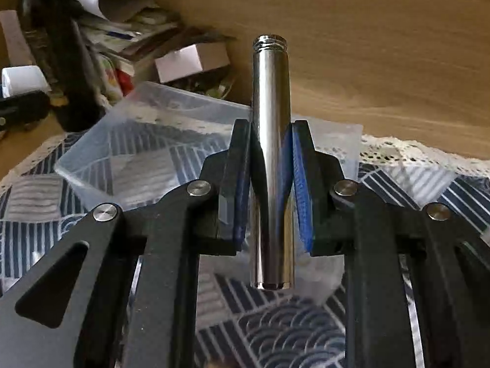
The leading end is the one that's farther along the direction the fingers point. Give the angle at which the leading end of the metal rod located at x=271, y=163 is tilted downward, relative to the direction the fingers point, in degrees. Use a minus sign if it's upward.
-42
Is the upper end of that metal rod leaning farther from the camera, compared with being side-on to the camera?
Yes.
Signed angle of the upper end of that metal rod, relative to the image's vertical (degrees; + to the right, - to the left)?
-1
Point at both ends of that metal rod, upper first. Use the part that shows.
x=270, y=35 and x=273, y=289
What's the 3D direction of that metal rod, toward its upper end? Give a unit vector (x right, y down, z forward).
x=0.02, y=-0.99, z=0.16
